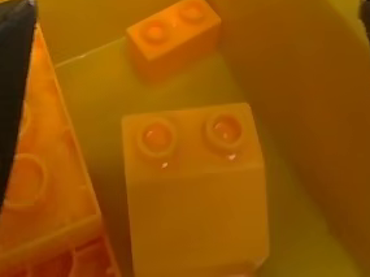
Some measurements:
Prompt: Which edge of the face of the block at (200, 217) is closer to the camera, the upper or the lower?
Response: upper

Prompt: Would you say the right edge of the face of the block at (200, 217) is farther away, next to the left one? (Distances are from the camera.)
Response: yes

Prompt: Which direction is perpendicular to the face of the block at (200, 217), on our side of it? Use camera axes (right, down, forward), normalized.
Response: (0.11, 0.33, -0.94)

